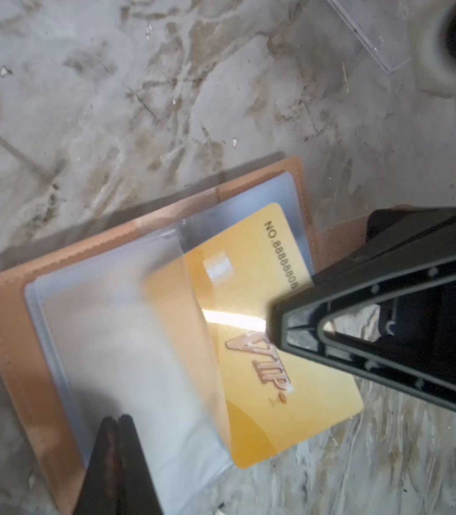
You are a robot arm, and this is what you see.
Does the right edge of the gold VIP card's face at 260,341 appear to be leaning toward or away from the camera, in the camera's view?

away

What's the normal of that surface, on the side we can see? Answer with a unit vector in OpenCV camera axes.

x=0.26, y=0.06, z=-0.96

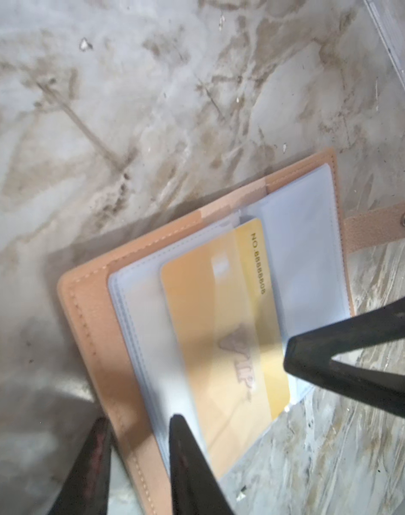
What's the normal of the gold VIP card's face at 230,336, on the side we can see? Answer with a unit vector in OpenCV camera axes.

x=0.68, y=0.00, z=-0.74

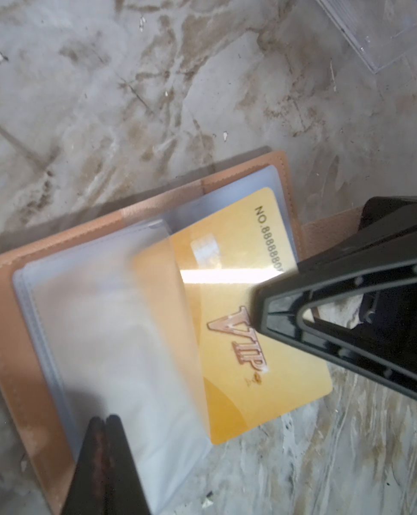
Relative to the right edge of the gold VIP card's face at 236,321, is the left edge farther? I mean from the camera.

no

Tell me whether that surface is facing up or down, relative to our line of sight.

down

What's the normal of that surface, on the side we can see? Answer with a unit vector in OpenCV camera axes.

x=0.39, y=0.08, z=-0.92

